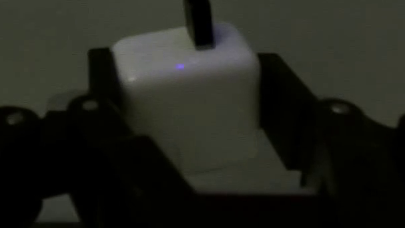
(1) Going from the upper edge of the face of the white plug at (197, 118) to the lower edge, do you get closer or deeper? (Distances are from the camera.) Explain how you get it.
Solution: Normal (right, down, forward): [0.29, 0.51, -0.81]
Result: deeper
